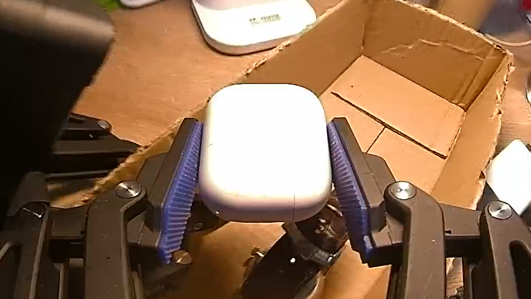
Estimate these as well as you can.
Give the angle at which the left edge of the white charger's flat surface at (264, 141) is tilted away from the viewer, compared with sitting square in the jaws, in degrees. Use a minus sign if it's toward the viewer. 0
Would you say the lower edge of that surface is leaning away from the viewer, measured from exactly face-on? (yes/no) no
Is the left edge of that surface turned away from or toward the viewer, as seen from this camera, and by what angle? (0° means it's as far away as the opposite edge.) 1 degree toward the viewer
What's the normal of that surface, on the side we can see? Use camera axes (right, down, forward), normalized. (0.01, -0.45, -0.89)
